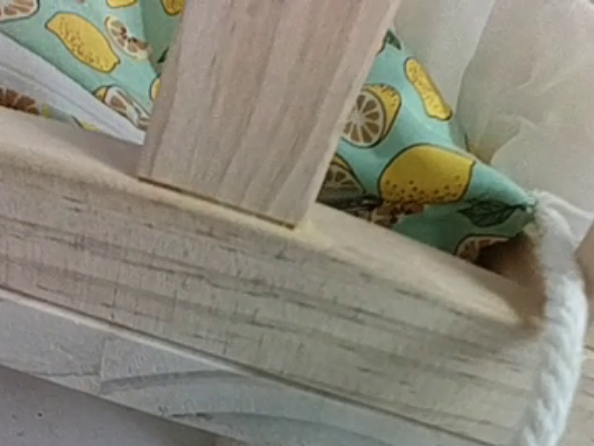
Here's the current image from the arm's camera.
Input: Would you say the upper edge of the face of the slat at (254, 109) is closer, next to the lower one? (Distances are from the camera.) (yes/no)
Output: yes
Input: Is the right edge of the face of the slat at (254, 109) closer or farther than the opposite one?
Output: closer
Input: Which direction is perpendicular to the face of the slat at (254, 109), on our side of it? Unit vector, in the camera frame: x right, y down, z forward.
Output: [-0.07, 0.37, -0.93]
